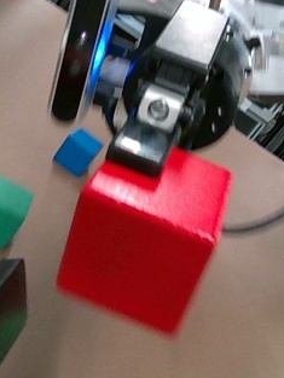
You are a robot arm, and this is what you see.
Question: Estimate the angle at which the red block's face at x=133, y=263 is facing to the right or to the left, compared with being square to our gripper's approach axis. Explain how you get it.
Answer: Normal (right, down, forward): [-0.24, 0.53, -0.81]
Fingers: [0.11, -0.28, 0.95]
Result: Left by 9 degrees

